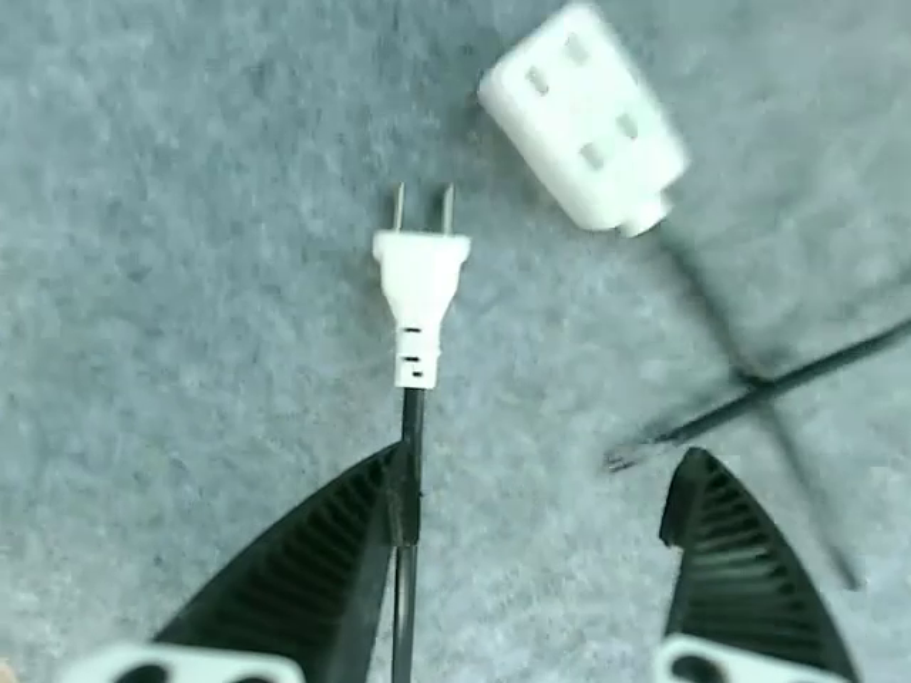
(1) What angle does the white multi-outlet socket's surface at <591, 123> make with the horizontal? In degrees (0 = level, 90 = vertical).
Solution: 2°.
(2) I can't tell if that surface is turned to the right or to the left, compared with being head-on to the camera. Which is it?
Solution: To the right.
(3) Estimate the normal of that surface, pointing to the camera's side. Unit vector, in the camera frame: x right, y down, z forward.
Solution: (0.12, 0.19, -0.97)
